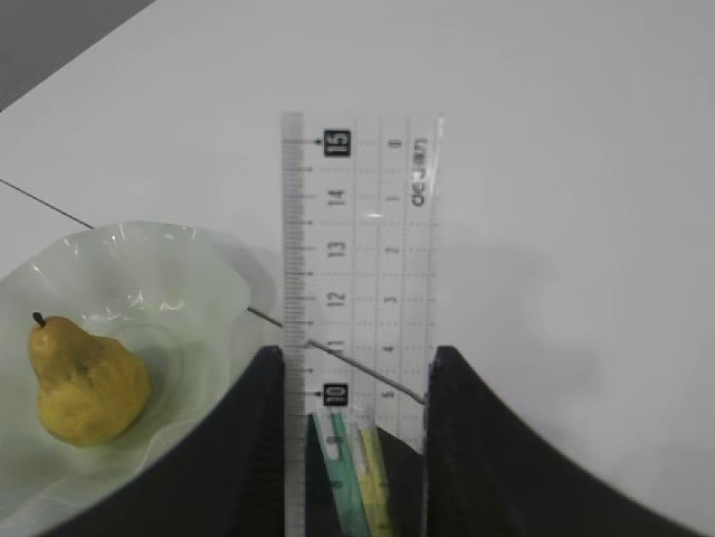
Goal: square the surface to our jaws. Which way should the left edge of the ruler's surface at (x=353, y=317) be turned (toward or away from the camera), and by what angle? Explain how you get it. Normal (right, down, forward): [0.03, 0.25, -0.97]
Line between the fingertips: [1.00, -0.01, 0.02]
Result: 0°
